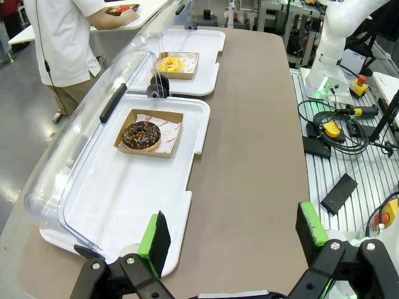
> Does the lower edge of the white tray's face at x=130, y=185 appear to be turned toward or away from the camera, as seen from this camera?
toward
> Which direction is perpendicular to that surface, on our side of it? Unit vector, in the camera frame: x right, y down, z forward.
(-0.03, -0.62, -0.79)
